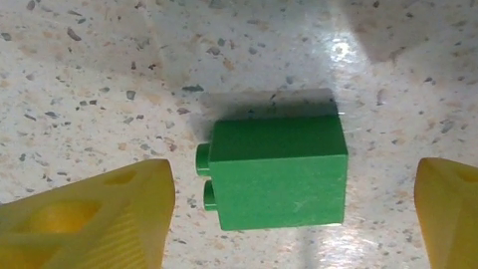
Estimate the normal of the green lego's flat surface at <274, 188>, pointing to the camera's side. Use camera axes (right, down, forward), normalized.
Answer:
[-0.05, 0.68, -0.73]
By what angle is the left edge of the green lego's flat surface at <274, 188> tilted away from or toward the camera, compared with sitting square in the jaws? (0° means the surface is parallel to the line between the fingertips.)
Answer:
Toward by 3 degrees.
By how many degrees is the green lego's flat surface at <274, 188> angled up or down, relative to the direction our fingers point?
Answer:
Down by 2 degrees.
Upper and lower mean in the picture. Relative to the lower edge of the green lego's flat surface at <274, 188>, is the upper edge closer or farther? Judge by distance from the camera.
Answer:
Closer.
